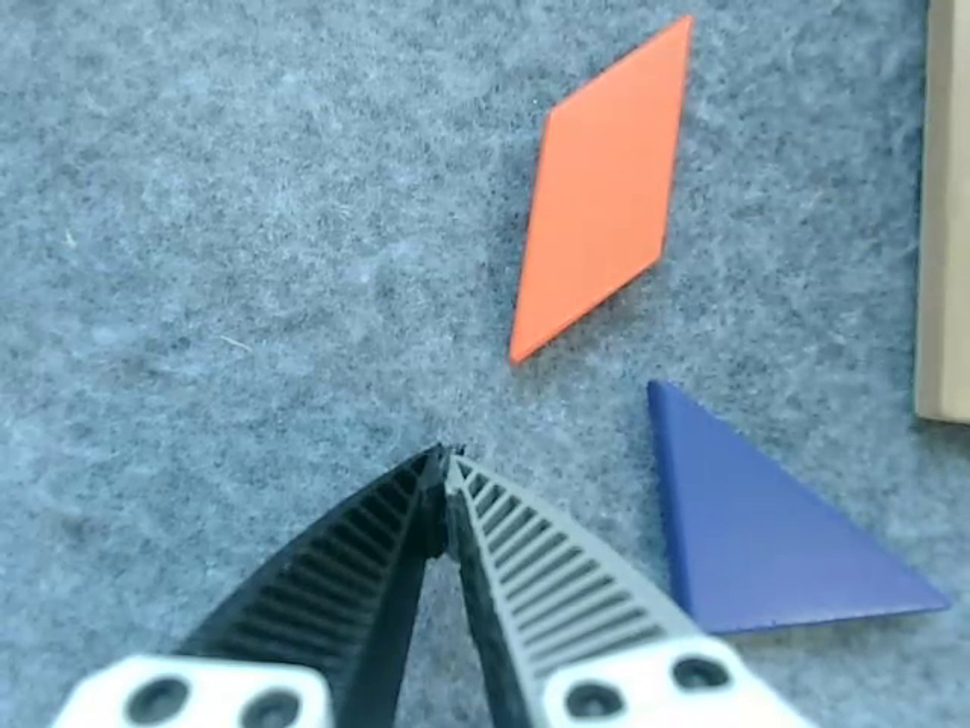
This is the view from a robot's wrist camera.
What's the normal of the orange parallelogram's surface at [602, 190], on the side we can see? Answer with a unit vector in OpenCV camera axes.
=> (-0.02, -0.08, -1.00)
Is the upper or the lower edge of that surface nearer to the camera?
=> lower
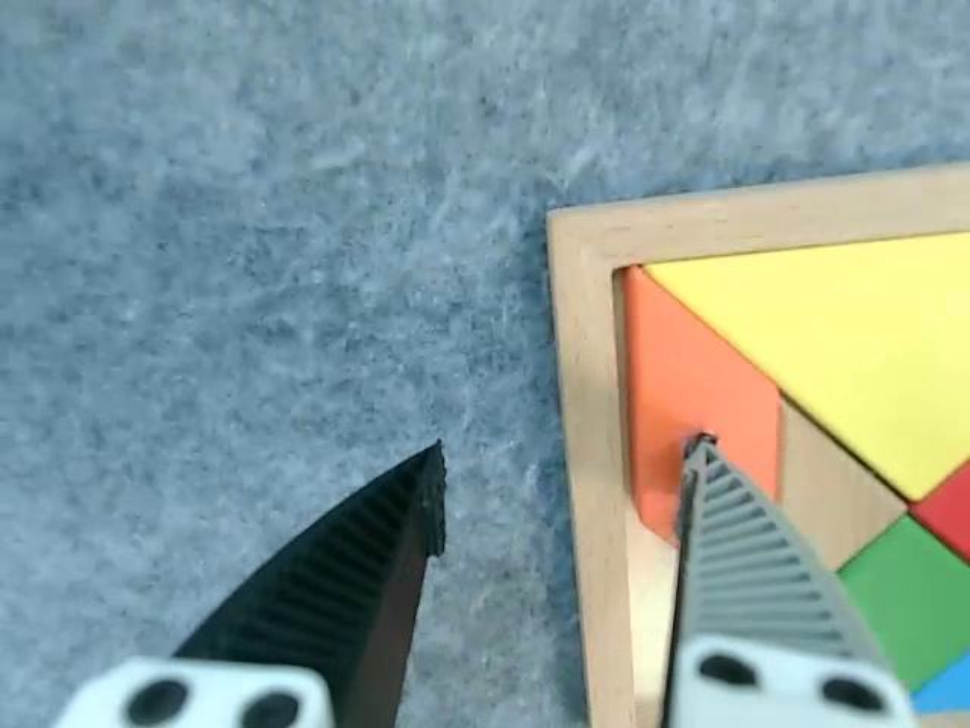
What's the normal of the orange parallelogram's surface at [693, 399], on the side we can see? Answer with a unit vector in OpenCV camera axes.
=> (-0.03, 0.33, -0.94)
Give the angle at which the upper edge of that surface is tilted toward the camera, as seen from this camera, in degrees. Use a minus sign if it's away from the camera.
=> 23
